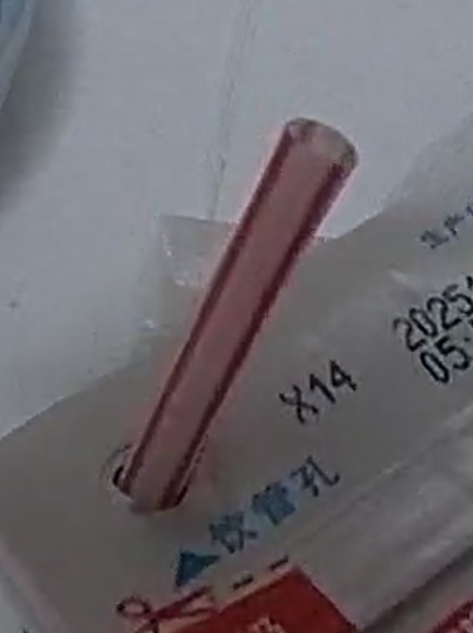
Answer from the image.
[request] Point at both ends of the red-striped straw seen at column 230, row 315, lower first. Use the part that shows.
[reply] column 138, row 507 and column 326, row 125
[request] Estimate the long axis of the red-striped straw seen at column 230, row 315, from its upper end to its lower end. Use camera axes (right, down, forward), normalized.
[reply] x=-0.38, y=0.78, z=0.50
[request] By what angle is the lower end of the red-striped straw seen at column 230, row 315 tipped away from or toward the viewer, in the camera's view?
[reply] away from the viewer by 31 deg
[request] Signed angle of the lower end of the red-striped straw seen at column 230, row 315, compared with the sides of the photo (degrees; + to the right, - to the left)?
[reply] -26
